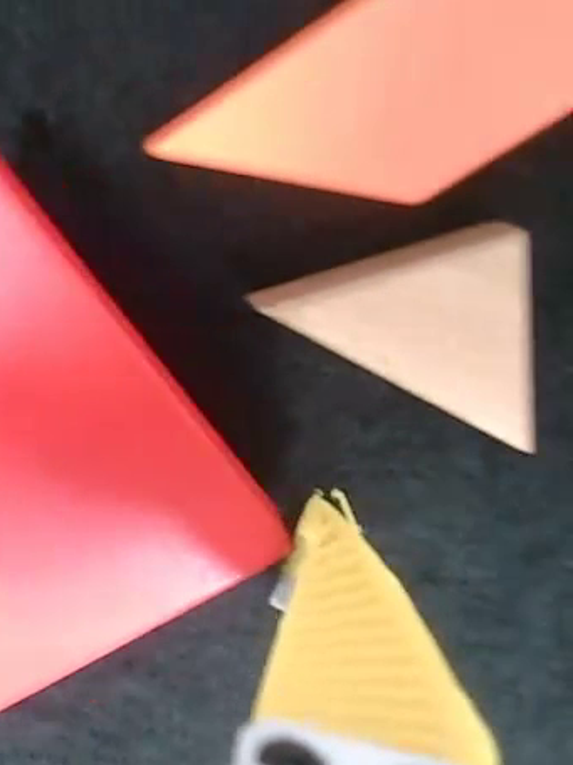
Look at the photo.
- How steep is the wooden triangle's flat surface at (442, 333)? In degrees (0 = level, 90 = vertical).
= 2 deg
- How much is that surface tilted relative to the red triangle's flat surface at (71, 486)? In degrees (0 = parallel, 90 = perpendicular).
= 2 deg
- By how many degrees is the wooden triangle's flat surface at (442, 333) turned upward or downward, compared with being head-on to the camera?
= downward by 25 deg
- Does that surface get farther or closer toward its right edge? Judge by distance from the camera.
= farther
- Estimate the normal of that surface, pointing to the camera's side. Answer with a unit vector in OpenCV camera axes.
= x=0.28, y=0.43, z=-0.86
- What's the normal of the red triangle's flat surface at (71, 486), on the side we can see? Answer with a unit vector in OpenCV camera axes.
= x=0.27, y=0.40, z=-0.87
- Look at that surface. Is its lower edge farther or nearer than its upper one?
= farther
